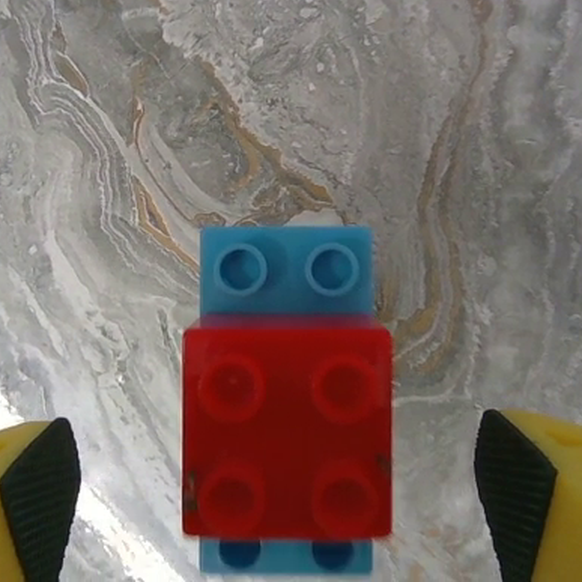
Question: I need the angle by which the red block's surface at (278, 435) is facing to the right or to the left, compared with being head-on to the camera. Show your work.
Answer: Normal (right, down, forward): (-0.04, 0.07, -1.00)
Result: Left by 3°

